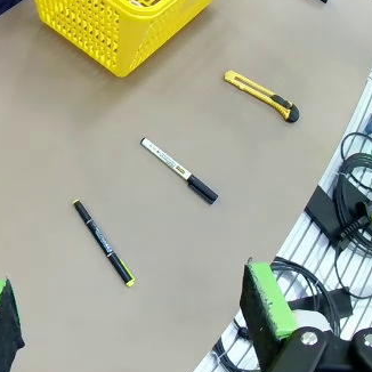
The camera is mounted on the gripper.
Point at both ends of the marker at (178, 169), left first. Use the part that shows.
(142, 139) and (215, 200)

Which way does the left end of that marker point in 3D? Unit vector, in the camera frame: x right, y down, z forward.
x=-0.77, y=-0.64, z=0.06

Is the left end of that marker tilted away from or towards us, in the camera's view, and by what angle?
Away by 6 deg.

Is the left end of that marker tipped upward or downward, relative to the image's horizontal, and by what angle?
Up by 40 deg.

